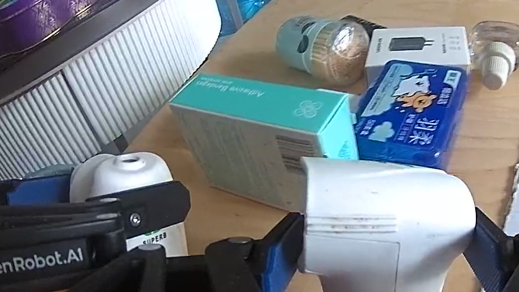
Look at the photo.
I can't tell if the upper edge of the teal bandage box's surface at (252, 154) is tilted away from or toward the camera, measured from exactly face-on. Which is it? Toward
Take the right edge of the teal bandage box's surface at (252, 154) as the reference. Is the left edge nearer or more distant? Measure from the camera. More distant
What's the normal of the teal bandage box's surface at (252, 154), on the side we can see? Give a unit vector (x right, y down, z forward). [-0.53, 0.66, -0.53]
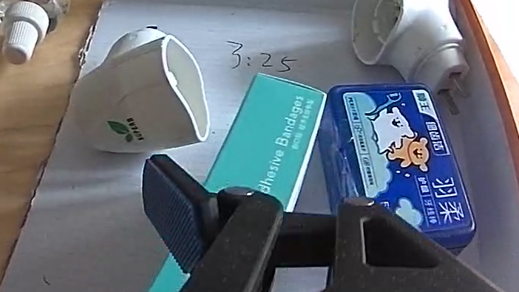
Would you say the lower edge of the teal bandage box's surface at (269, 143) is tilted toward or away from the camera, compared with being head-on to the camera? Toward
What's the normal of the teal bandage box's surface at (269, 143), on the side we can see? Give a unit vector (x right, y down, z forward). [0.12, -0.60, -0.79]
